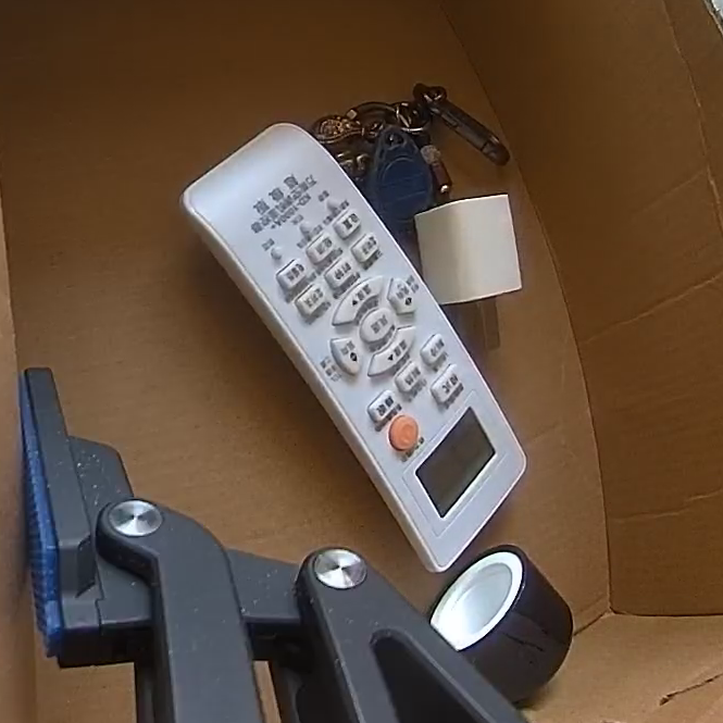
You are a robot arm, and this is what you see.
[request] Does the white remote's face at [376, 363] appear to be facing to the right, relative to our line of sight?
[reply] Yep
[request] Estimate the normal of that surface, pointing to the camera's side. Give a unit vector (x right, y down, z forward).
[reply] x=0.51, y=-0.11, z=-0.85
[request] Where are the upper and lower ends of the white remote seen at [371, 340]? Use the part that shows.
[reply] [233, 150] and [486, 539]
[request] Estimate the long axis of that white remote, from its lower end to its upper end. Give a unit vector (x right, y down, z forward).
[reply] x=-0.56, y=-0.79, z=-0.24
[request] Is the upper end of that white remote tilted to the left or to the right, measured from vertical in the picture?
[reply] To the left
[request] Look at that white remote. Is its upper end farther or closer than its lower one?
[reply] Closer
